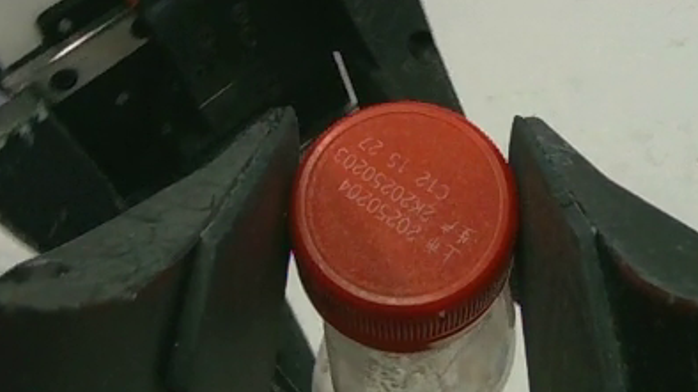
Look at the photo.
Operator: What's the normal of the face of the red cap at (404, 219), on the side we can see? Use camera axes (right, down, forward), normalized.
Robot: (-0.10, -0.39, -0.92)
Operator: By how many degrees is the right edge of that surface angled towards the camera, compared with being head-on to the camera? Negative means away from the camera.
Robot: 3
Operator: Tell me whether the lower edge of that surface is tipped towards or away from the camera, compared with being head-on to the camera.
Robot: Towards the camera.
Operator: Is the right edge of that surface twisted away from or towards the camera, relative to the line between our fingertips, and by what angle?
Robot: Towards the camera by 2°.
